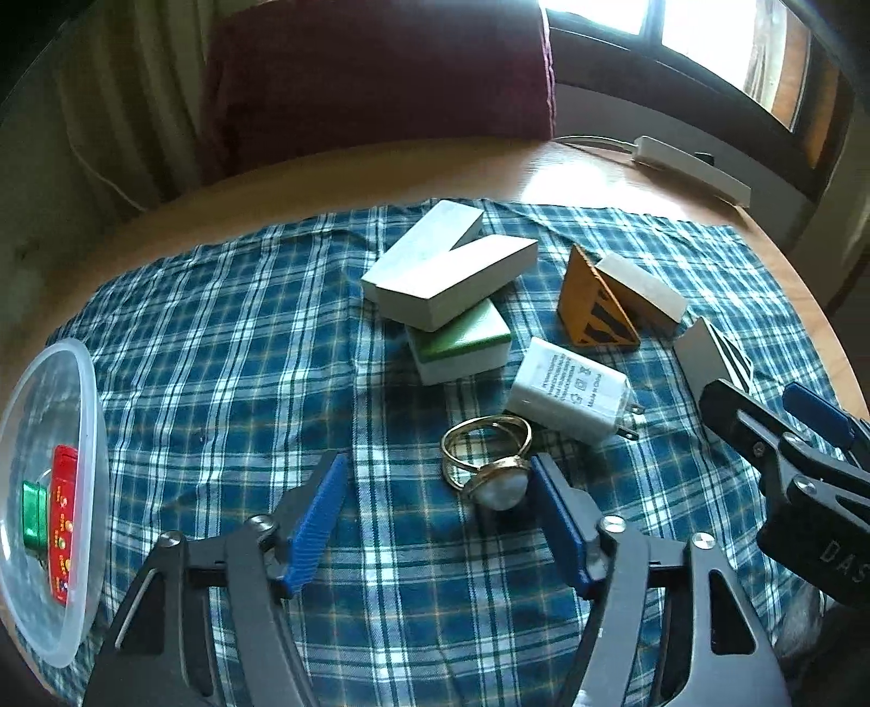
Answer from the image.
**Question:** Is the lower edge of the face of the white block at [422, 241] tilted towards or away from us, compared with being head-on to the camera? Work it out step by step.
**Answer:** Normal (right, down, forward): x=-0.01, y=-0.56, z=-0.83
Result: towards

